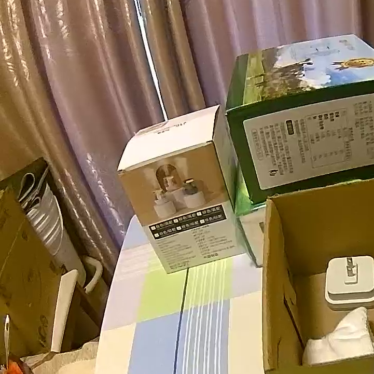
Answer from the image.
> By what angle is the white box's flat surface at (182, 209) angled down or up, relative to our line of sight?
Down by 35 deg
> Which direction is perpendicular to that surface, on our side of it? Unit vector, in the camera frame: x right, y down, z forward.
(-0.11, 0.51, -0.85)
